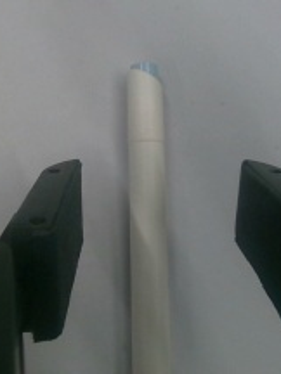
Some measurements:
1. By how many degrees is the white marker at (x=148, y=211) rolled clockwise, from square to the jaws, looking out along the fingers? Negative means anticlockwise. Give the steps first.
Ends: upper (x=145, y=62); lower (x=152, y=373)
Axis, lower to upper (right, down, forward): (-0.02, -1.00, 0.03)
Fingers: (-0.06, -0.35, 0.94)
Result: -1
